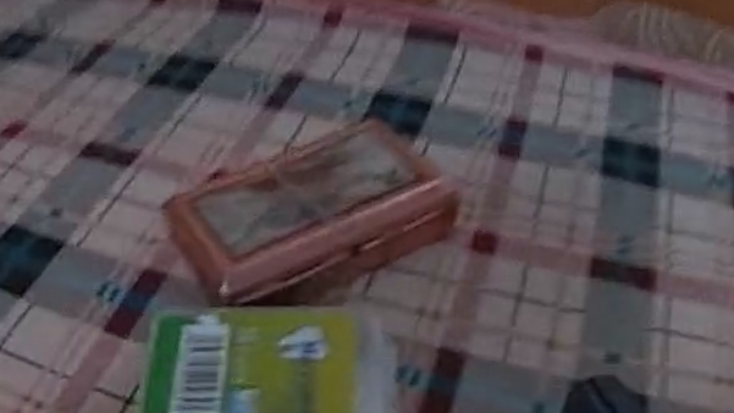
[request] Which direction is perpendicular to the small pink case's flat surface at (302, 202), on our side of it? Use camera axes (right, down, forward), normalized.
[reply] [0.02, -0.74, -0.67]
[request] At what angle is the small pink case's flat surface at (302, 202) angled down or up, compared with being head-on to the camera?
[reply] 48 degrees up
